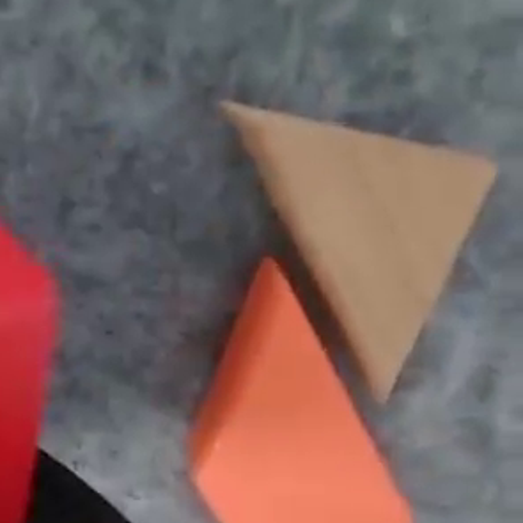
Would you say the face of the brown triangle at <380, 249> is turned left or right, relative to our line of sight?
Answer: right
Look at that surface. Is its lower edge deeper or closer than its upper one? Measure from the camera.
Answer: deeper
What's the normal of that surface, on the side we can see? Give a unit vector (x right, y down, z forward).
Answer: [0.20, 0.31, -0.93]
